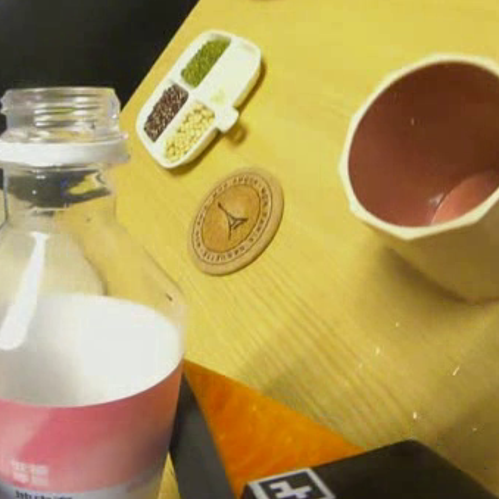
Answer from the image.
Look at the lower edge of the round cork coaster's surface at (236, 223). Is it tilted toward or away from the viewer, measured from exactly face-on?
toward the viewer
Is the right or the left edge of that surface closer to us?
the right edge
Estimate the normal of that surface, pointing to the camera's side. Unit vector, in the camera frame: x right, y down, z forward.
x=-0.59, y=-0.37, z=-0.72
